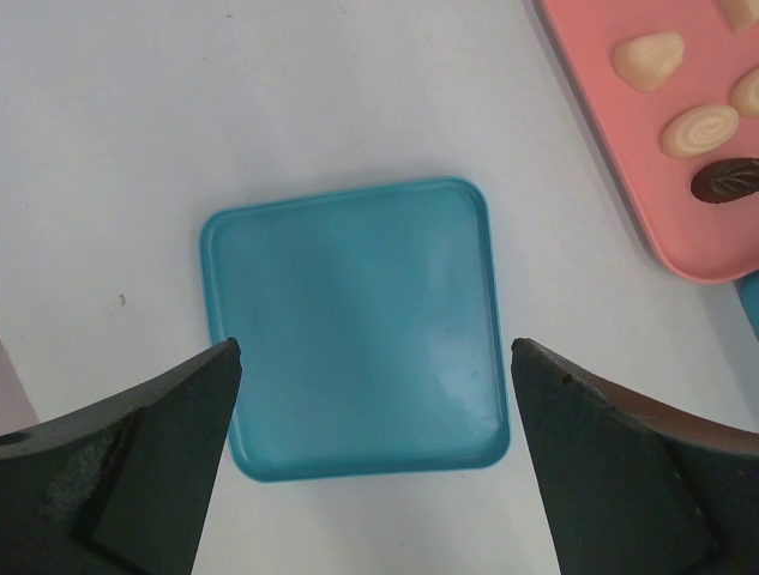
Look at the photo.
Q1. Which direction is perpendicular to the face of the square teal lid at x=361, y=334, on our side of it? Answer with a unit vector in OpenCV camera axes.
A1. x=-0.10, y=0.12, z=-0.99

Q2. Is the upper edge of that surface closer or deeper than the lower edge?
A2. Closer.

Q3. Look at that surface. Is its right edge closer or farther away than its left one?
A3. Closer.

